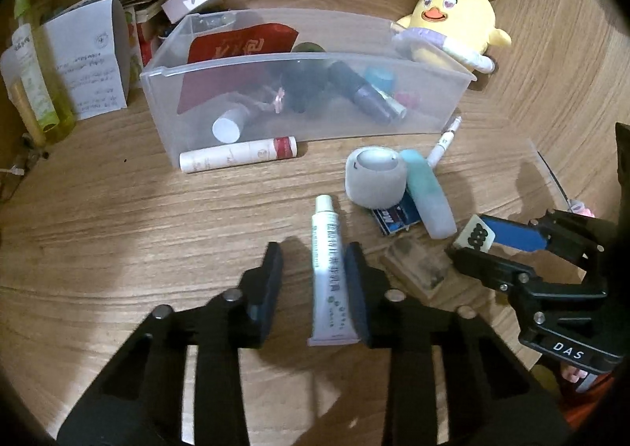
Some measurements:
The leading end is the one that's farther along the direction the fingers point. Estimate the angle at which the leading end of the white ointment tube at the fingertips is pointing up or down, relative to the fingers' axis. 34° up
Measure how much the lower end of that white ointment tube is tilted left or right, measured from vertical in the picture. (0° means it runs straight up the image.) 3° right
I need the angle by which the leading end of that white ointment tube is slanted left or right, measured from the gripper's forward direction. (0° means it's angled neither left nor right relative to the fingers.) 2° left
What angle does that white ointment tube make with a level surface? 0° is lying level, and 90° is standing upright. 4°
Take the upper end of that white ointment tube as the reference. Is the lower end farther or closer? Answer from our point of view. closer
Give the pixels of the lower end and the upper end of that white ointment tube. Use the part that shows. (332, 345) and (324, 195)
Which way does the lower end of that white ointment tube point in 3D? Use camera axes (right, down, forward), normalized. x=0.03, y=0.84, z=-0.55
